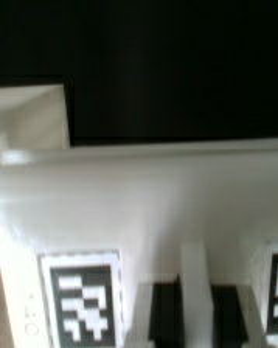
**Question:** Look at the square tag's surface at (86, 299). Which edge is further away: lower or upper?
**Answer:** Lower

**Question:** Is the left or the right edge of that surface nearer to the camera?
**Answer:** Right

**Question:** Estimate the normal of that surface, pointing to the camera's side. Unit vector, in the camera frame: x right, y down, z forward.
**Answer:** [-0.12, 0.33, -0.94]

